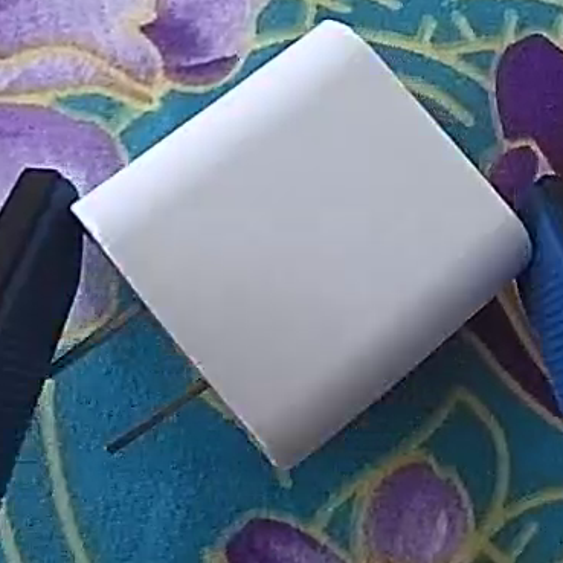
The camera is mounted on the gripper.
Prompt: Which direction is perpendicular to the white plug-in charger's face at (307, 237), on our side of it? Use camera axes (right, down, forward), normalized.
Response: (0.10, -0.16, -0.98)

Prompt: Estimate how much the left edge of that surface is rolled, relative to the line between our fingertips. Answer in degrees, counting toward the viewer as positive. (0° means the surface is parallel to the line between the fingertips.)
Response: 5

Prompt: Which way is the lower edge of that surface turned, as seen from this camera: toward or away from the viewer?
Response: toward

